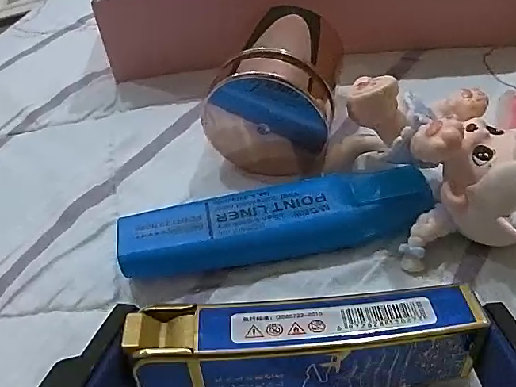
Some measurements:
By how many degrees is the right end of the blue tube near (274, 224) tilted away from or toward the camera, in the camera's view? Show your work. Ends: right (432, 191); left (116, 253)
Axis, left to right (right, down, forward): [0.98, -0.19, 0.04]
Result: away by 4 degrees
